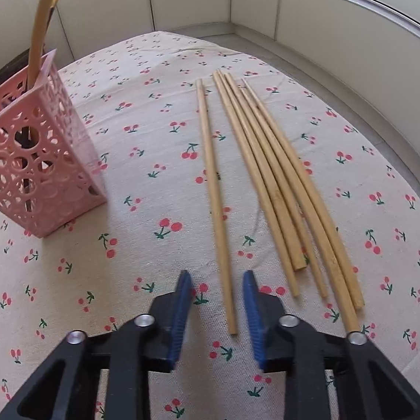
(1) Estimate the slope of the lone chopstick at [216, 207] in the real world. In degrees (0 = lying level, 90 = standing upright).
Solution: 0°
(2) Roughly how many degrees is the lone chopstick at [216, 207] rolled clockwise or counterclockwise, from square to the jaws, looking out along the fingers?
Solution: Counterclockwise by 10°
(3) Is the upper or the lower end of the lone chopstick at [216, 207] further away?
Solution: Upper
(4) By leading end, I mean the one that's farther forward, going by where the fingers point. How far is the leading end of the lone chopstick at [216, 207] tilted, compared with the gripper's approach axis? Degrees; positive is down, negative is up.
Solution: -49
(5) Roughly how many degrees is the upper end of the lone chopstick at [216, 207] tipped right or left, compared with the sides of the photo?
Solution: Left by 8°
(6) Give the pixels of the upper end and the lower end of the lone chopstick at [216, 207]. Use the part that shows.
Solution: [198, 79] and [234, 336]
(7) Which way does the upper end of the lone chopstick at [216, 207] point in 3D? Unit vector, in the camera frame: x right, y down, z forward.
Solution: x=-0.11, y=-0.86, z=0.49
